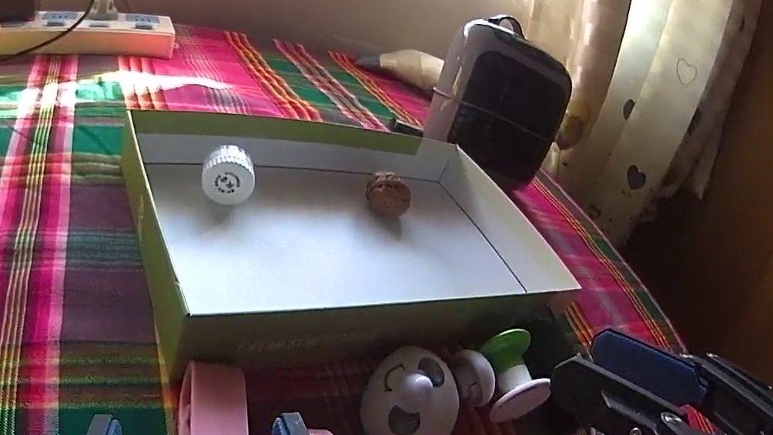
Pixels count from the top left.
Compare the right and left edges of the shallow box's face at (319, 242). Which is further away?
the right edge
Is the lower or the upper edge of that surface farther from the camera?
the upper edge
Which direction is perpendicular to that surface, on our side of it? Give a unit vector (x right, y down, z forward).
(0.42, -0.77, -0.49)
